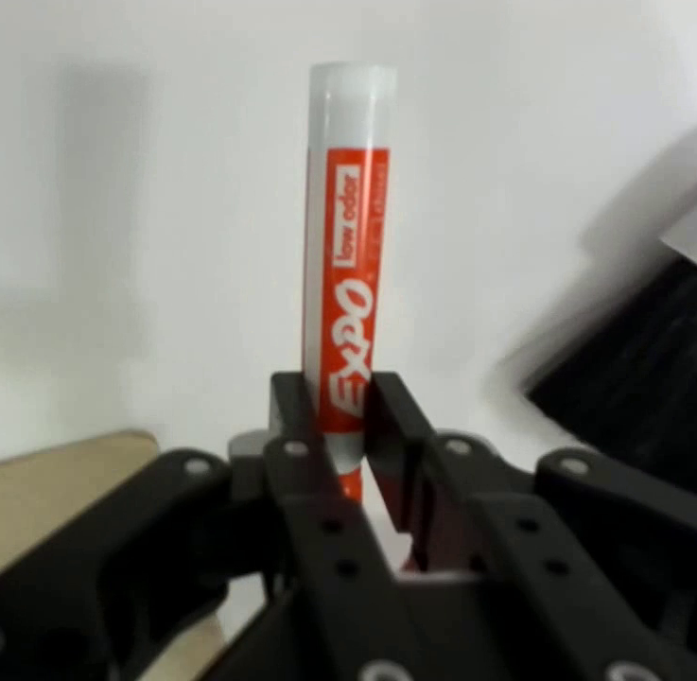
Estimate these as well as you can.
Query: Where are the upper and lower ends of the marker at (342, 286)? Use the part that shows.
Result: (351, 62) and (334, 498)
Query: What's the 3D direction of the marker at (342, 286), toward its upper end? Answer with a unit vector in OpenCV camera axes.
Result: [0.04, -0.94, -0.33]
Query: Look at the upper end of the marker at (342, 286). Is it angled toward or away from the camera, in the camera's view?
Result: toward the camera
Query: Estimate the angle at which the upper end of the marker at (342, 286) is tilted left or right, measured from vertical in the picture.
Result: right by 2°
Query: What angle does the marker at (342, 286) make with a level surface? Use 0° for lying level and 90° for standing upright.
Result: 3°
